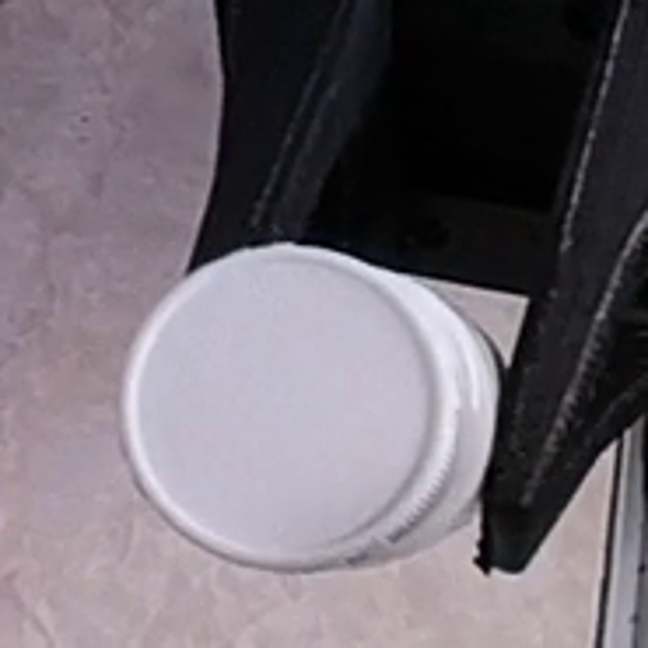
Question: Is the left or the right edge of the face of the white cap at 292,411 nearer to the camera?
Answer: The right edge

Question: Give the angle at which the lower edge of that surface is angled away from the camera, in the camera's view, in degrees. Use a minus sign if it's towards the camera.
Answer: -4

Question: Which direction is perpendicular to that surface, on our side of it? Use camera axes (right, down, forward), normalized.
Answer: [-0.21, -0.13, -0.97]

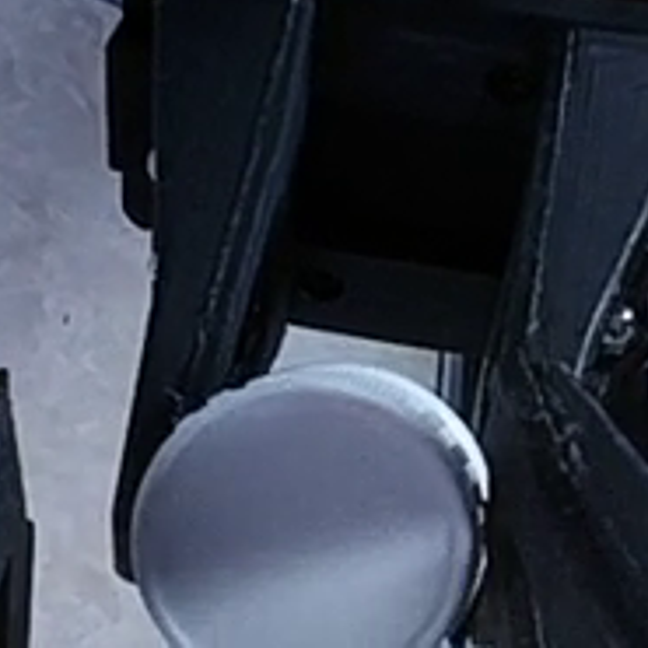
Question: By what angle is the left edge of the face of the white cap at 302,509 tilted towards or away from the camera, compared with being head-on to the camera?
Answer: 6 degrees away from the camera

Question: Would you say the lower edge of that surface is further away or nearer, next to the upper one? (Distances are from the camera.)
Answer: Further away

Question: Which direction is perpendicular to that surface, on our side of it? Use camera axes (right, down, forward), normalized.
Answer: [-0.09, 0.13, -0.99]

